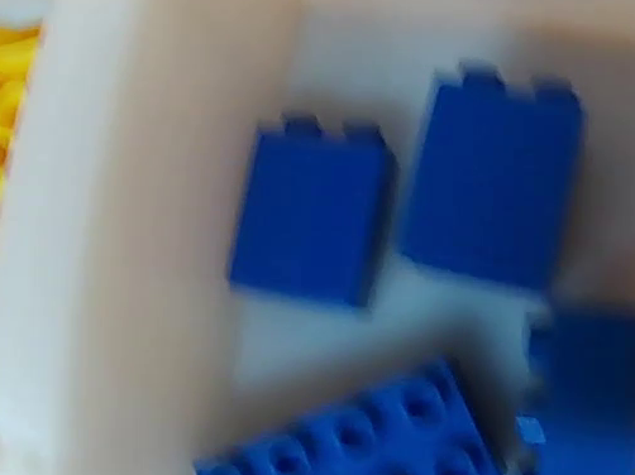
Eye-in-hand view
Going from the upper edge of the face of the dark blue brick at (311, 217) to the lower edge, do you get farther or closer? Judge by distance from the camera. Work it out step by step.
Normal (right, down, forward): (-0.28, -0.14, -0.95)
Result: Closer.
